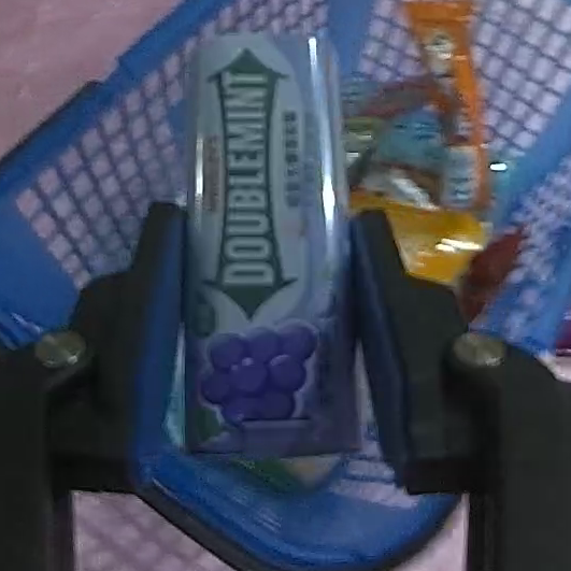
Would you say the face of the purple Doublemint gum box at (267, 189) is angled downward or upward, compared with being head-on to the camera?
up
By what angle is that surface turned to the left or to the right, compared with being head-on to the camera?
1 deg right
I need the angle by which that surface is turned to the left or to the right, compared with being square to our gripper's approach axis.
1 deg right
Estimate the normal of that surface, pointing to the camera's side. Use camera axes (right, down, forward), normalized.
[0.04, -0.16, -0.99]
